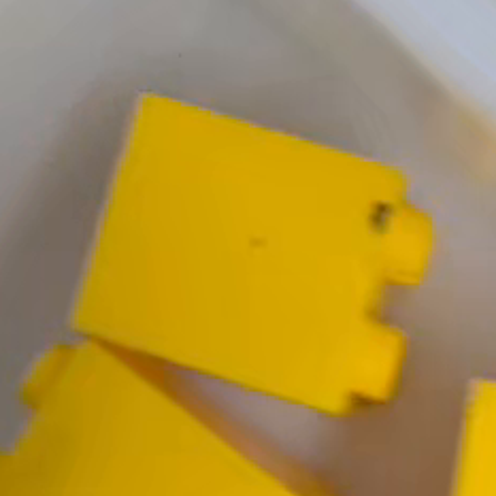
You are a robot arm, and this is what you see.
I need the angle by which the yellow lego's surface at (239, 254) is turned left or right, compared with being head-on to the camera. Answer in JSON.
{"direction": "left", "degrees": 9}
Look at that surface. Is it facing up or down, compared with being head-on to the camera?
Up
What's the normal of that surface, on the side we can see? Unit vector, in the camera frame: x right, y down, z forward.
x=-0.15, y=-0.18, z=-0.97
